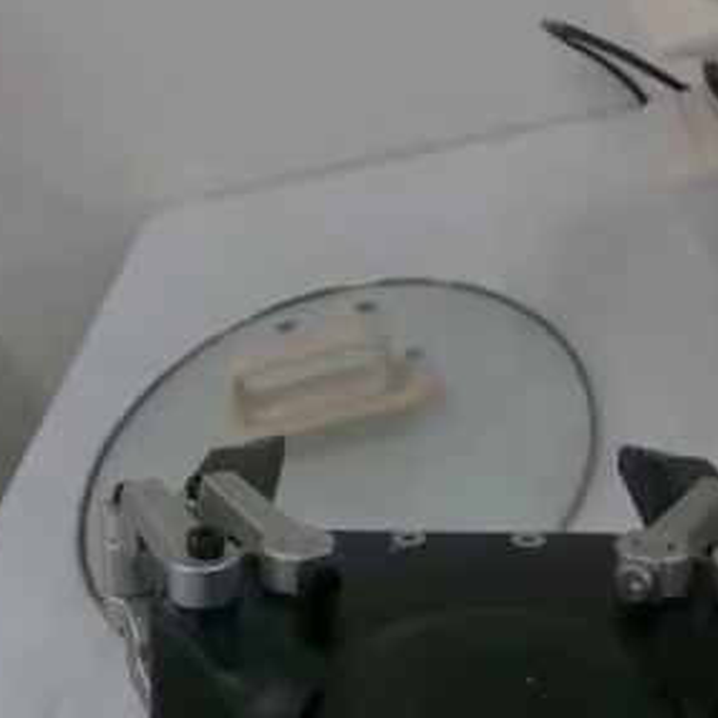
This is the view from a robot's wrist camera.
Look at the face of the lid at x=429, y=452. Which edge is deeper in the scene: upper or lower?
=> the upper edge
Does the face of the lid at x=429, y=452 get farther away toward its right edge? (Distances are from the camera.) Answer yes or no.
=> no
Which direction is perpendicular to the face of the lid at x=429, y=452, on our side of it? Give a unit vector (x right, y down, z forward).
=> x=-0.23, y=-0.75, z=-0.62
